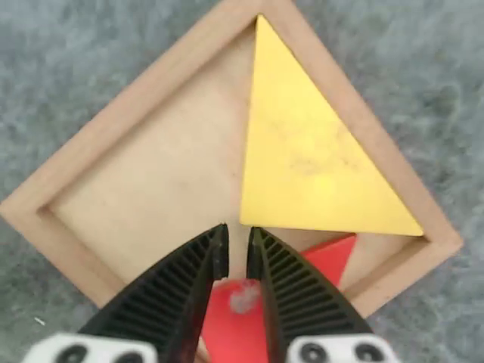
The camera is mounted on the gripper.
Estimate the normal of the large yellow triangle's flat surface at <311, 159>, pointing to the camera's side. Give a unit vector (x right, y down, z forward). x=0.01, y=0.23, z=-0.97
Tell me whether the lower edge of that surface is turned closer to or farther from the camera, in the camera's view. Farther
